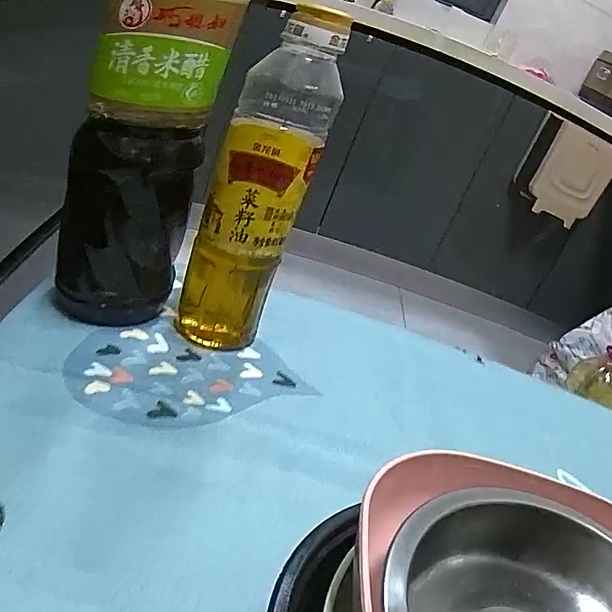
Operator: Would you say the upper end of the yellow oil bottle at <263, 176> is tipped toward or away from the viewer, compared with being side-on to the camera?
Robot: toward
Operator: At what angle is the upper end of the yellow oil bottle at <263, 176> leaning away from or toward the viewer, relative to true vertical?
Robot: away by 2°
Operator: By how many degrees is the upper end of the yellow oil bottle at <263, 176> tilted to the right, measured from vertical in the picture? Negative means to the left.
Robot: 19
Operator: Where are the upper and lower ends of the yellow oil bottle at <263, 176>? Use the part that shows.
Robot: <329, 10> and <210, 350>
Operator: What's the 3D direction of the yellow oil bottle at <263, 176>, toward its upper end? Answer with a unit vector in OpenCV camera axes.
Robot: x=0.31, y=-0.86, z=-0.42
